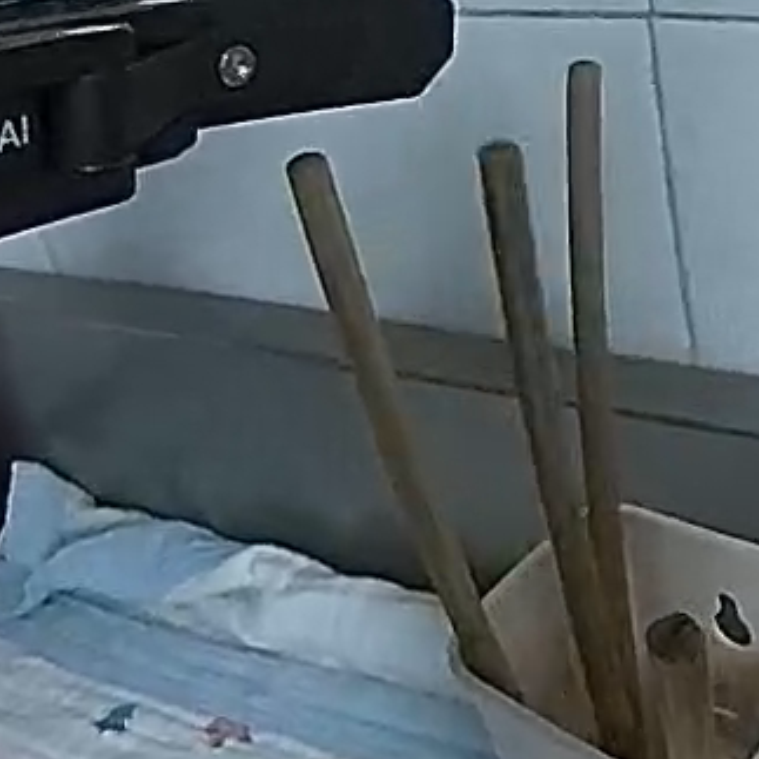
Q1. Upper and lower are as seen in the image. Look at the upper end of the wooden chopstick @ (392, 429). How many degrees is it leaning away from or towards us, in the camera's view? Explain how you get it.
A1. Ends: upper (302, 152); lower (500, 700)
Axis, lower to upper (right, down, forward): (-0.32, -0.83, -0.45)
Result: 30° towards us

